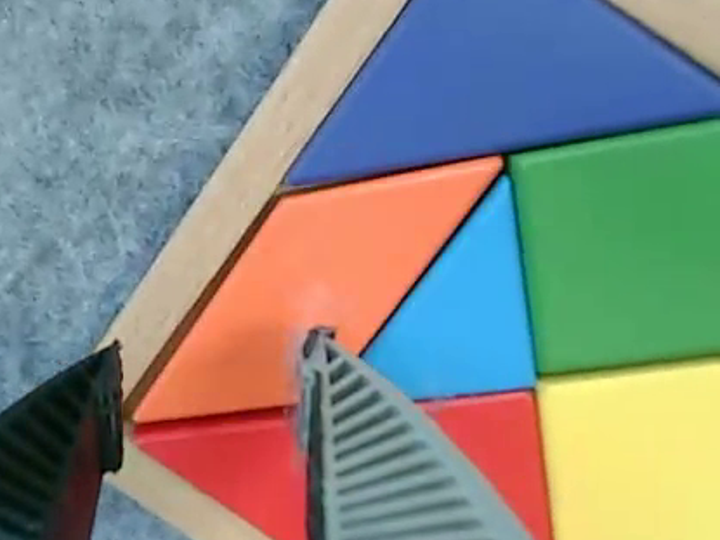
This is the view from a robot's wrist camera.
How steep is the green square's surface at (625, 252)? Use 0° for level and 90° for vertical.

4°

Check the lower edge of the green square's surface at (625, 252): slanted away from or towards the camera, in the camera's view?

away

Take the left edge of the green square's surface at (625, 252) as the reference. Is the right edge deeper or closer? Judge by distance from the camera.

deeper

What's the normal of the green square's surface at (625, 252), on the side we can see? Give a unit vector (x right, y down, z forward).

[0.07, 0.23, -0.97]

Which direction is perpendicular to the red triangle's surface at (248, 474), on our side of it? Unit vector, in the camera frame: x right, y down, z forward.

[0.07, 0.24, -0.97]

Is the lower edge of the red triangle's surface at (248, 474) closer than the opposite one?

no

